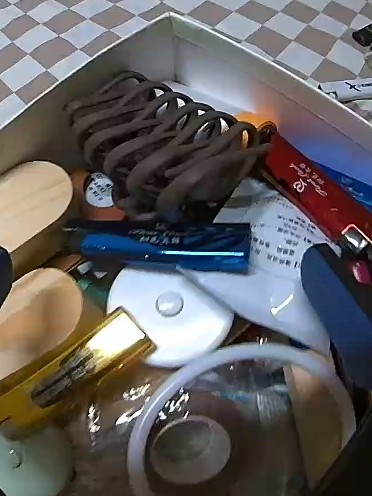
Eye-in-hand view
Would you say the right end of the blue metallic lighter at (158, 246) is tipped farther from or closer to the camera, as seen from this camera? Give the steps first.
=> Ends: right (251, 249); left (66, 237)
Axis, left to right (right, down, forward): (0.95, 0.05, -0.30)
Result: Closer
